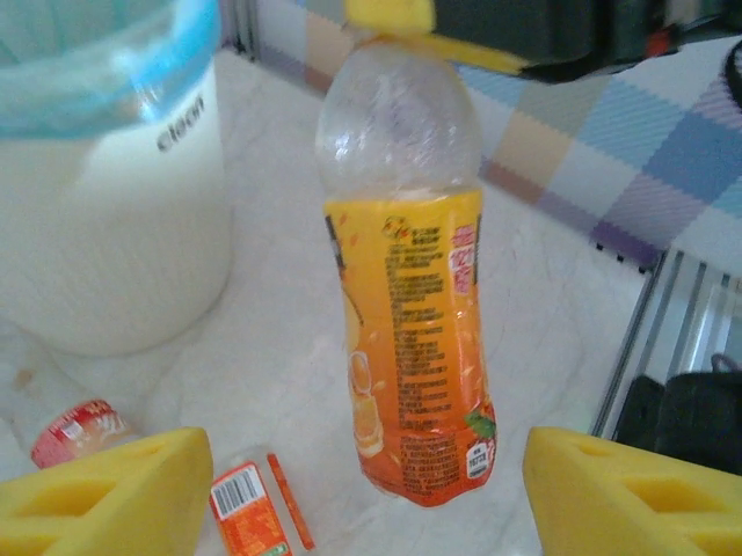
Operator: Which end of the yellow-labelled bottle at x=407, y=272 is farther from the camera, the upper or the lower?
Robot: lower
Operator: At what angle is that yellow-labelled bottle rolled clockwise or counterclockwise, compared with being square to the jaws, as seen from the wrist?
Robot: 5 deg counterclockwise
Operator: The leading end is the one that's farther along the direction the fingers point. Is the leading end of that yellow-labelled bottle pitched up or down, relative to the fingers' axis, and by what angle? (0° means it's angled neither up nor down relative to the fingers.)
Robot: 74 deg up
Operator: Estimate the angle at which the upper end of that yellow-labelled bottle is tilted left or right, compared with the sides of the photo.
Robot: 5 deg left
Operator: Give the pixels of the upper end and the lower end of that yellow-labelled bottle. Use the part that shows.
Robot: x=388, y=38 and x=426, y=505
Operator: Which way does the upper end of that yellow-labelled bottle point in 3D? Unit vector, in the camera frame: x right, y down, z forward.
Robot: [-0.09, -0.98, -0.17]
